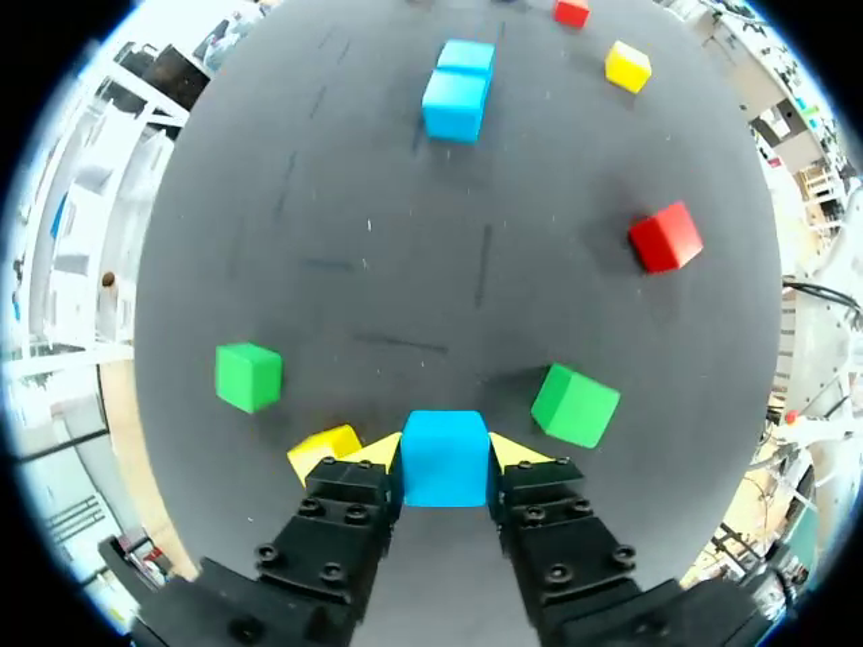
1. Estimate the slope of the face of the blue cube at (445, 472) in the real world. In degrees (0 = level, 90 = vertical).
11 degrees
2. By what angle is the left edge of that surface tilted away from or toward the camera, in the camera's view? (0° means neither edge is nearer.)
Away from the camera by 2 degrees
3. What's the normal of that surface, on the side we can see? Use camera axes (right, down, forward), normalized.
[-0.08, -0.17, -0.98]
